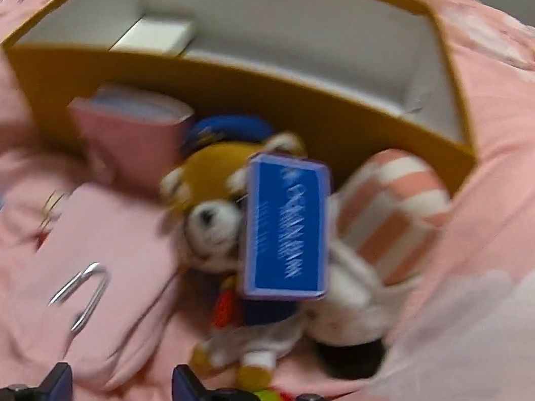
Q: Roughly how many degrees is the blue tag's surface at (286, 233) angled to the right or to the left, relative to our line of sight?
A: right by 22 degrees
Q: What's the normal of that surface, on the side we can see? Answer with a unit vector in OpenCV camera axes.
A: (0.33, -0.12, -0.94)
